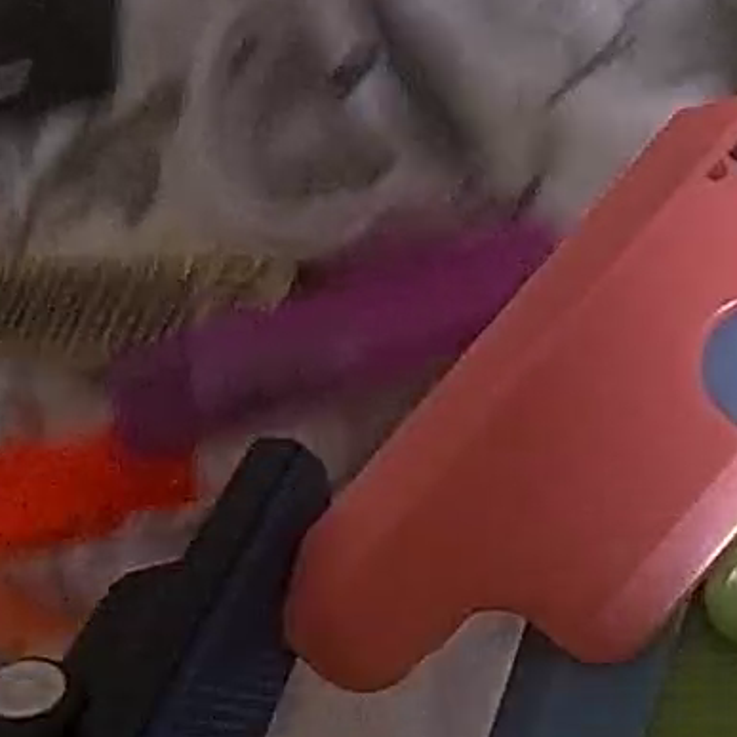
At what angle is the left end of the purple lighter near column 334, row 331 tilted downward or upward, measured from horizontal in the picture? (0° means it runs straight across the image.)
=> 22° down
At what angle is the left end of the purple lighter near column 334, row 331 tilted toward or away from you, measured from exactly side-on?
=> 4° away
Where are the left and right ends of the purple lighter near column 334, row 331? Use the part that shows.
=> column 113, row 420 and column 556, row 240
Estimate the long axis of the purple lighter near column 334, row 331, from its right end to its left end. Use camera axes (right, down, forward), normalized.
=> x=-0.92, y=0.38, z=0.06
